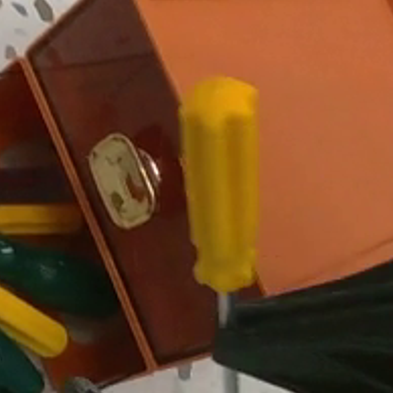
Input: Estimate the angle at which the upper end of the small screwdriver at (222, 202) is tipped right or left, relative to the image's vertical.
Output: 4° left
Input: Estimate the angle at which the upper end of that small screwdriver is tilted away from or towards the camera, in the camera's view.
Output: 50° towards
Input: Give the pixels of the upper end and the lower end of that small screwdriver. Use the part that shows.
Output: (213, 77) and (230, 324)
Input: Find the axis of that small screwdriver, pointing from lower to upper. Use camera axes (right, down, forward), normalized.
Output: (-0.07, -0.67, -0.74)
